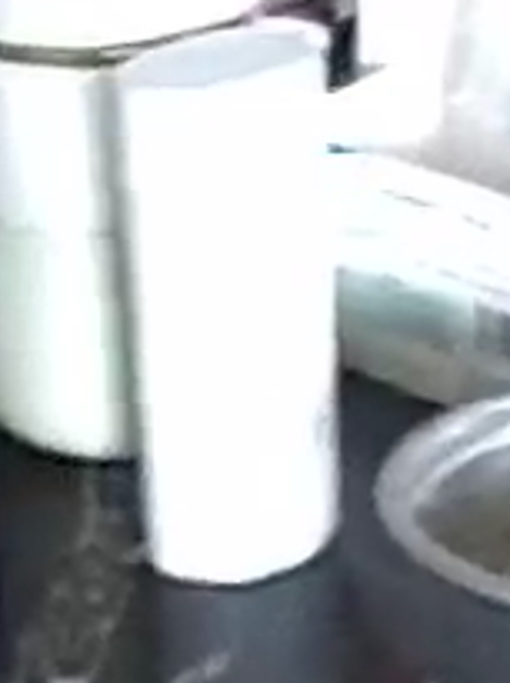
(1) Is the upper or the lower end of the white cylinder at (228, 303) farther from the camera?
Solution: The lower end.
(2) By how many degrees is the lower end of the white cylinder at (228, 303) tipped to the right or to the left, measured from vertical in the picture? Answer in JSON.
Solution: {"direction": "right", "degrees": 5}
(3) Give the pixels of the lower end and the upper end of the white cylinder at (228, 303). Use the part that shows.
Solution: (253, 581) and (205, 25)
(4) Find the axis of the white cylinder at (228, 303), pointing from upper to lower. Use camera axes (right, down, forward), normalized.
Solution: [0.08, 0.90, 0.43]
